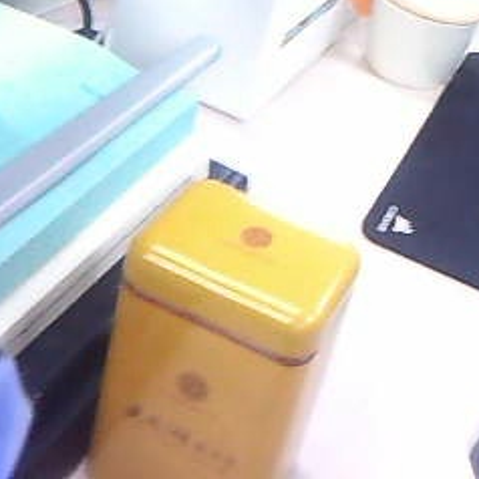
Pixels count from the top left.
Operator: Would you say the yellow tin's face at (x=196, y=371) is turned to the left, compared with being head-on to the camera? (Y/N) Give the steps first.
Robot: Normal (right, down, forward): x=-0.44, y=0.53, z=-0.73
Result: Y
